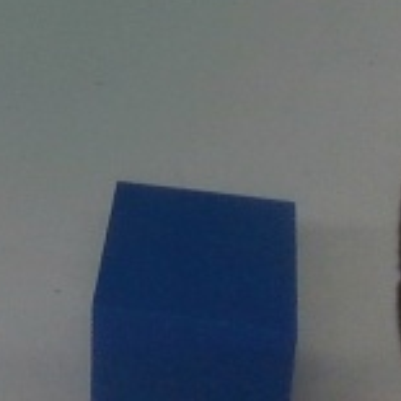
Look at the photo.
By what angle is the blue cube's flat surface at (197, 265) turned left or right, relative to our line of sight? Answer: Right by 7°
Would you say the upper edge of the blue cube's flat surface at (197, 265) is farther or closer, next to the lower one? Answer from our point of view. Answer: Farther
